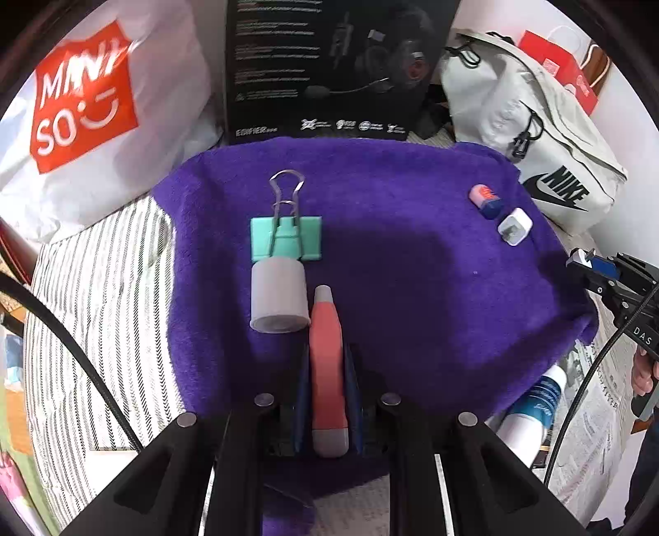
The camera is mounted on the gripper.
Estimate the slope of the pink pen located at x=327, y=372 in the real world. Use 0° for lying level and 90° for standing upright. 4°.
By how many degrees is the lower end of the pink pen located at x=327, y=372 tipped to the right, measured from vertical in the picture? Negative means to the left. 2
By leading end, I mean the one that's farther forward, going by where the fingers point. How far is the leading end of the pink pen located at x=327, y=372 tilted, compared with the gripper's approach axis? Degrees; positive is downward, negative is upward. -44
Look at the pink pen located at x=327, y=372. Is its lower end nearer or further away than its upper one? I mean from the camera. Nearer.
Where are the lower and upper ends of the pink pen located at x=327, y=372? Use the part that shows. x=330, y=457 and x=325, y=285
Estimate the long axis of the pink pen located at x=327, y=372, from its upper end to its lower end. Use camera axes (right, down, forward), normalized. x=0.03, y=0.82, z=-0.57
